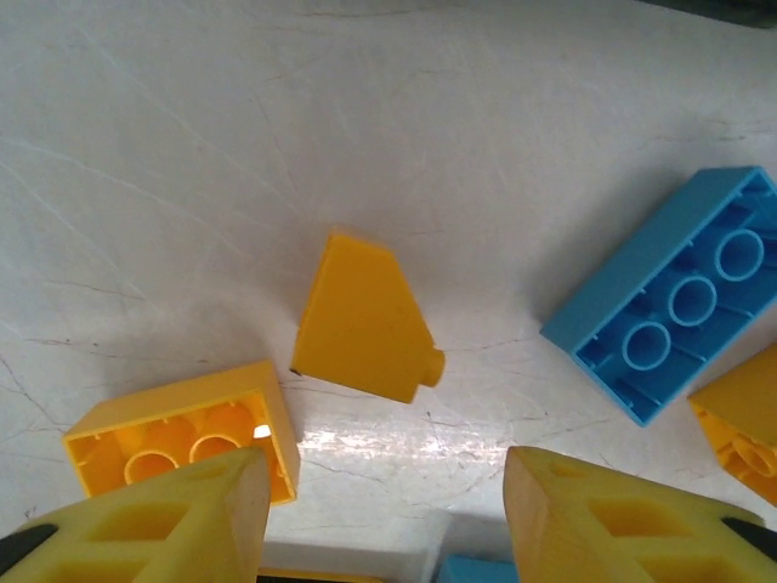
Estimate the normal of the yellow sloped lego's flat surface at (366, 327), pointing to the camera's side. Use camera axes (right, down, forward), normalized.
(0.10, 0.22, -0.97)
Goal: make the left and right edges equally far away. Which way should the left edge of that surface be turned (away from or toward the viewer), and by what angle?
Turn it away from the viewer by 3°
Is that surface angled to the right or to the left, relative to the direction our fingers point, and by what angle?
Right by 5°
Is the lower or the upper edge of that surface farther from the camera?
Lower
